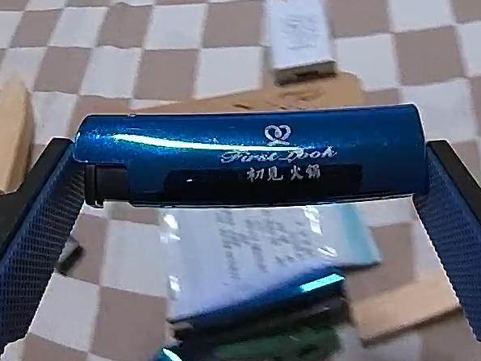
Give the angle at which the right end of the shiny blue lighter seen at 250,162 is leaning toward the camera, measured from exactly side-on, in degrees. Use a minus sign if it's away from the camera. 0
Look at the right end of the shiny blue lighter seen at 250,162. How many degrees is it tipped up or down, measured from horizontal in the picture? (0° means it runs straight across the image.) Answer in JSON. {"direction": "up", "degrees": 3}
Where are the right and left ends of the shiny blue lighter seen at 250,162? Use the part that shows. 426,147 and 73,163
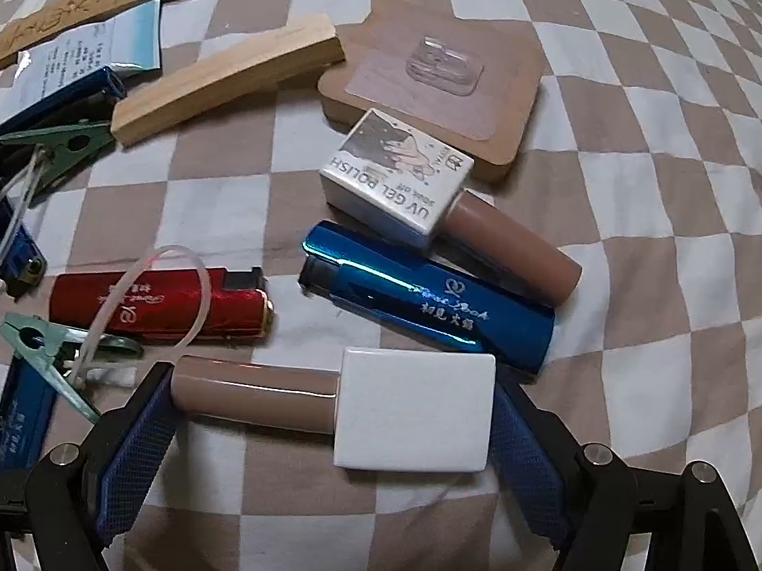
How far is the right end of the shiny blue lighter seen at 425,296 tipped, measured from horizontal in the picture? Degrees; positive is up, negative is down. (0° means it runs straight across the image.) -21
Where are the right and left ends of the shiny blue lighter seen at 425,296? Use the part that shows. 549,345 and 301,247
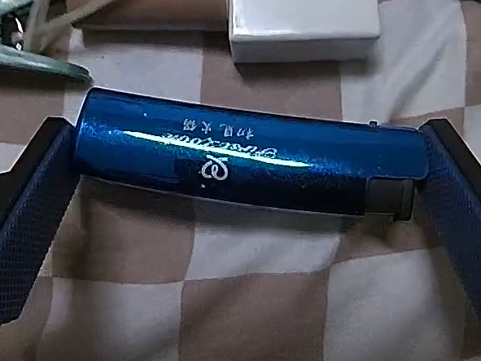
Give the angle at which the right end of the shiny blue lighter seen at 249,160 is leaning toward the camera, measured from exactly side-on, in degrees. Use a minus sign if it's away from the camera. 0
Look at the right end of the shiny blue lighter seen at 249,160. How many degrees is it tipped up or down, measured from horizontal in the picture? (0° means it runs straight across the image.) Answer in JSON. {"direction": "down", "degrees": 6}
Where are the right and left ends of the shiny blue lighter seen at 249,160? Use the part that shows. 427,171 and 73,135
